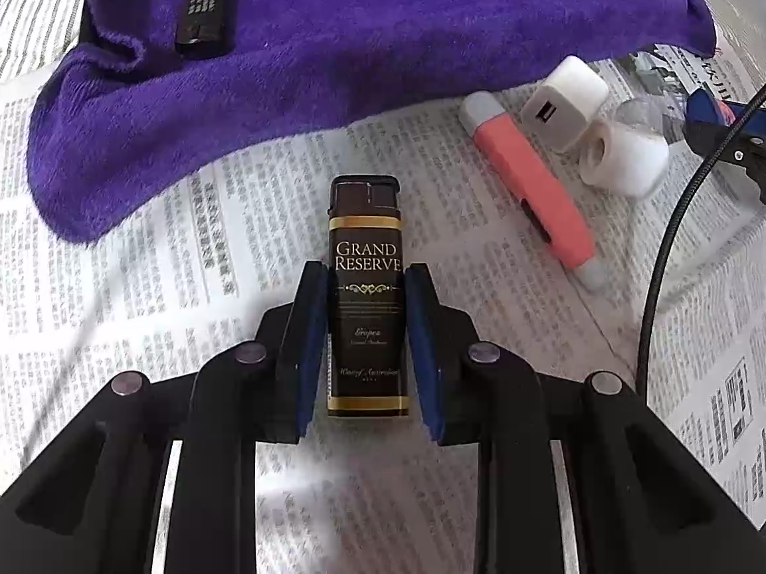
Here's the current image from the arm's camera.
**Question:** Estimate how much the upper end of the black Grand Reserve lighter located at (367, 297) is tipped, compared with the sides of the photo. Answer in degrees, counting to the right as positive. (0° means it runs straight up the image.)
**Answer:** 1

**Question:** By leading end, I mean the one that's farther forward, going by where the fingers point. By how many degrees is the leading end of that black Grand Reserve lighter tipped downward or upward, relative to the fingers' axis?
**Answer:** 48° upward

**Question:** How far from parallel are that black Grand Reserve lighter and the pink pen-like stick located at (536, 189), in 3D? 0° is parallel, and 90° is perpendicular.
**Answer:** 28°

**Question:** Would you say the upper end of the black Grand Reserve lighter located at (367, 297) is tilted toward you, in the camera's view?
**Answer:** no

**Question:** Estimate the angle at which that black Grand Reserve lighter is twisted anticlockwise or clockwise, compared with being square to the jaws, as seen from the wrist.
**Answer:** 1° clockwise

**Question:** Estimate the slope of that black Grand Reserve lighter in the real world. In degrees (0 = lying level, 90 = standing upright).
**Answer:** 4°

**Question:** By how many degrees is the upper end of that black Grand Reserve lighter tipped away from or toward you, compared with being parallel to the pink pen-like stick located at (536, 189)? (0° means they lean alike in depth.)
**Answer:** 2° away from me

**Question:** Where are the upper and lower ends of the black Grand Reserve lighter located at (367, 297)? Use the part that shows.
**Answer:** (368, 175) and (365, 417)

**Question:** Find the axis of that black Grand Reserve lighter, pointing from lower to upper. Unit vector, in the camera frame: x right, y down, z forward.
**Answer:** x=0.00, y=-0.98, z=0.18

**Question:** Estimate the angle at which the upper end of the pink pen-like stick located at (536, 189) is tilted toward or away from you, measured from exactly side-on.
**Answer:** 8° away from me

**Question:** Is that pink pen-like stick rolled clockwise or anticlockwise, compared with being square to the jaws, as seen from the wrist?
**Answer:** anticlockwise

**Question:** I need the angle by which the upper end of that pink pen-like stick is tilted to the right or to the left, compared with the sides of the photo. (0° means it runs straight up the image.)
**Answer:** 34° to the left

